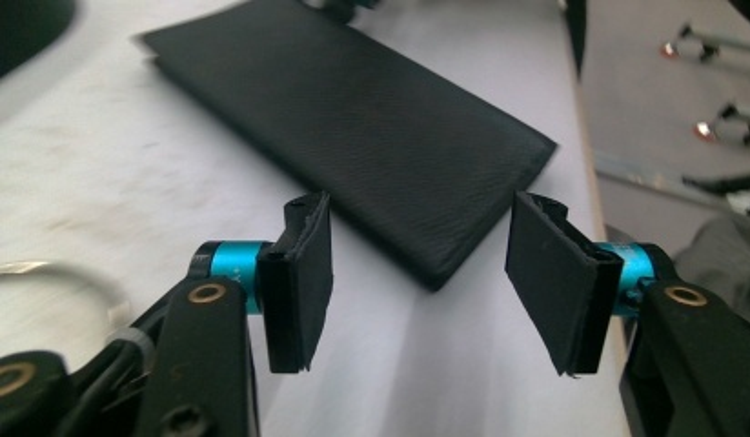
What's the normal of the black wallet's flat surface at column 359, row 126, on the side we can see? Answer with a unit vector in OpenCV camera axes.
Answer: x=0.07, y=-0.58, z=-0.81
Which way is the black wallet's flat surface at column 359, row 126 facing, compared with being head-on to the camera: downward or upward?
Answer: Up
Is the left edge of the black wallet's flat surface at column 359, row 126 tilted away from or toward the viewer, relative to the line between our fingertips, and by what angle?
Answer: Toward by 6 deg
